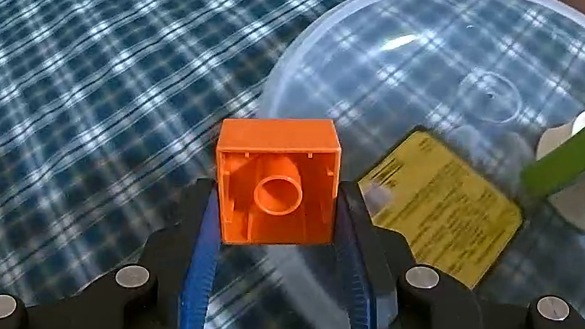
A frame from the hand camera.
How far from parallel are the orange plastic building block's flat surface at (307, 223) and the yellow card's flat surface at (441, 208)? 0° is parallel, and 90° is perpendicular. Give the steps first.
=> Normal (right, down, forward): x=0.05, y=0.33, z=-0.94
Other normal: x=0.07, y=-0.53, z=-0.85
Result: 51°
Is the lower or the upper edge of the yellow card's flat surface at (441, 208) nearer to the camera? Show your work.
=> Normal (right, down, forward): x=0.07, y=-0.53, z=-0.85
Result: Lower
